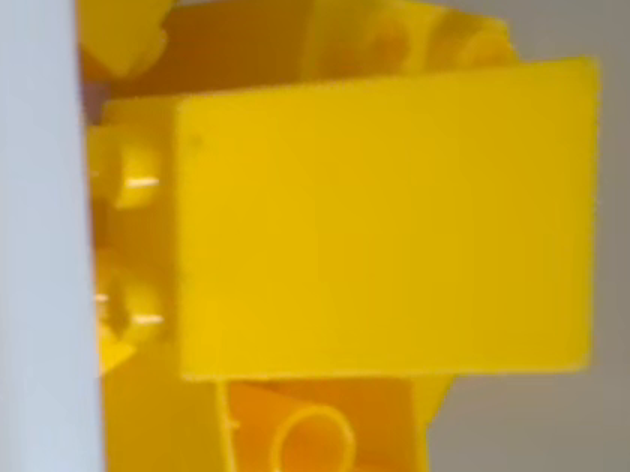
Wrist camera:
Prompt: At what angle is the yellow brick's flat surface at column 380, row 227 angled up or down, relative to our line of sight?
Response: 6 deg down.

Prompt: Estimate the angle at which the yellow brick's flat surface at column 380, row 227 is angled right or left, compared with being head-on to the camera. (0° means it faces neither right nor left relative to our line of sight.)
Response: 25 deg right.

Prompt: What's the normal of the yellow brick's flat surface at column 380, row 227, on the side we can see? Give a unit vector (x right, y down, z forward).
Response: (0.39, 0.09, -0.92)

